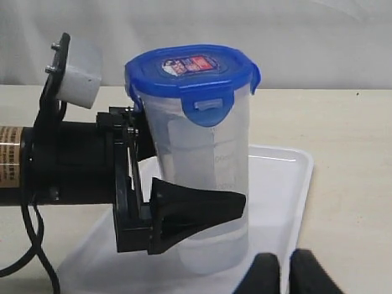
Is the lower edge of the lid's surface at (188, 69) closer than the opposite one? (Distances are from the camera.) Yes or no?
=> Yes
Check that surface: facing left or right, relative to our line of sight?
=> Left
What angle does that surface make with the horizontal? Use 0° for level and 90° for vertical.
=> 1 deg
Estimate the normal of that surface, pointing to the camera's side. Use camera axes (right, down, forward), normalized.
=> x=-0.11, y=-0.85, z=-0.51
